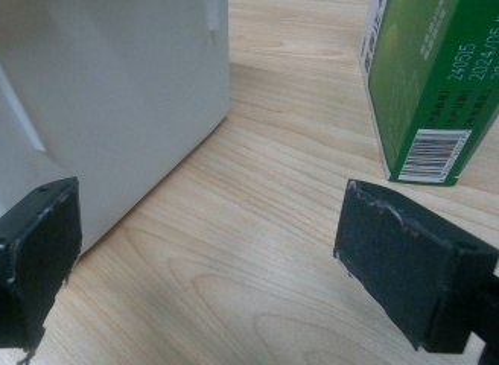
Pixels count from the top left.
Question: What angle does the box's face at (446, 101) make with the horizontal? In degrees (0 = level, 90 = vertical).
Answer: 90°

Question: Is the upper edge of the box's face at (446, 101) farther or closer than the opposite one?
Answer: closer

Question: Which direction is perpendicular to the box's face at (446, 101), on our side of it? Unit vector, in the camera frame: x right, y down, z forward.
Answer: (-0.16, 0.70, -0.69)

